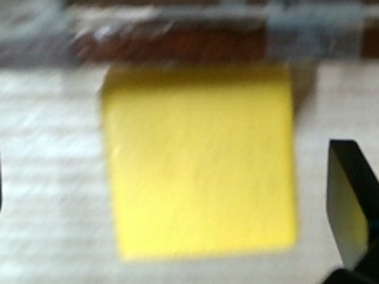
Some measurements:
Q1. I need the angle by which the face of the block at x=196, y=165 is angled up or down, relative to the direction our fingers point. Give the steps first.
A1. Normal (right, down, forward): (0.01, 0.49, -0.87)
Fingers: (0.02, -0.43, 0.90)
Result: down by 3°

